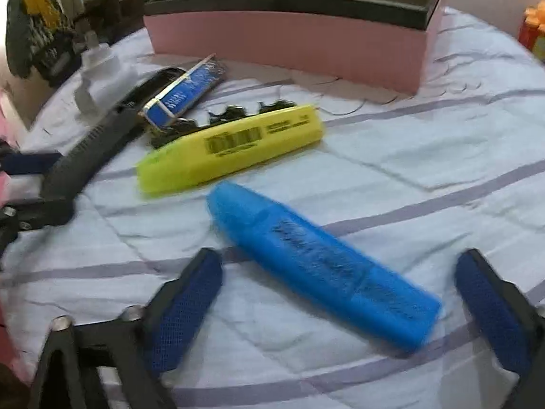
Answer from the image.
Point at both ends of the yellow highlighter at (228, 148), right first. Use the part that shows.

(320, 117) and (138, 183)

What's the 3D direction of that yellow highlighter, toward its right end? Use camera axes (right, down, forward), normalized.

x=0.94, y=-0.34, z=-0.01

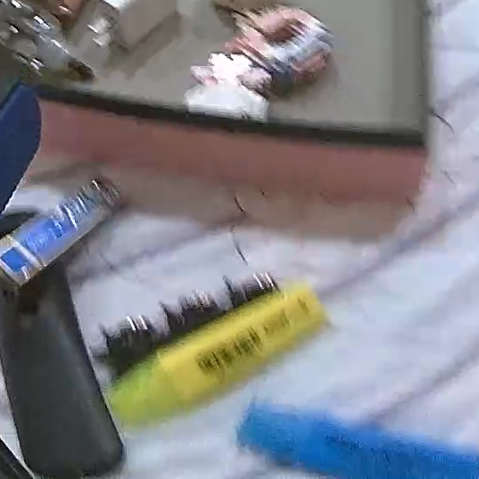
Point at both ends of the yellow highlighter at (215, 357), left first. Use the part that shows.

(108, 406) and (318, 298)

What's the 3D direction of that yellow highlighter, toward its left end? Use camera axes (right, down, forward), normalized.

x=-0.85, y=0.51, z=-0.13

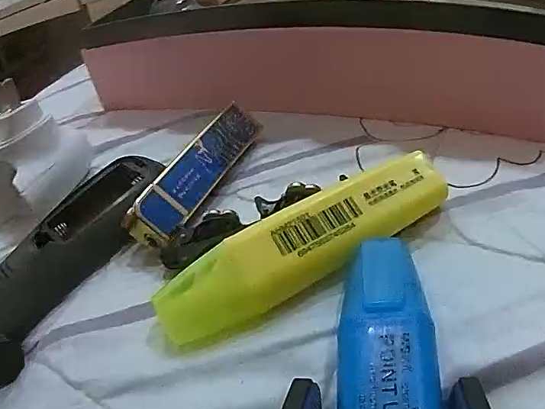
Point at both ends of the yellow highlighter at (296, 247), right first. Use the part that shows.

(435, 162) and (160, 337)

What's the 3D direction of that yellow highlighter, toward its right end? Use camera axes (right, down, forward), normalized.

x=0.85, y=-0.51, z=0.17

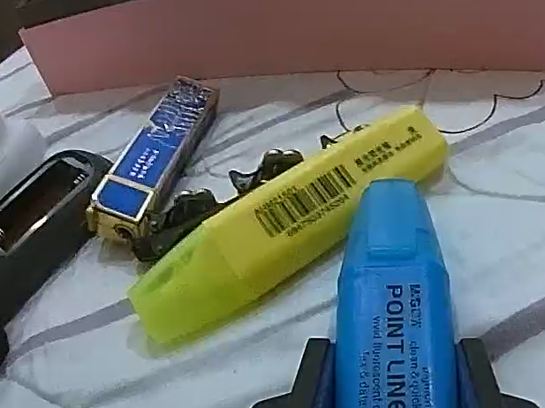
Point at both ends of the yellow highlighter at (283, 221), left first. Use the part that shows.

(145, 335) and (425, 110)

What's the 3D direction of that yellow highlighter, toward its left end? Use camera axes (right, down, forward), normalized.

x=-0.78, y=0.61, z=-0.16

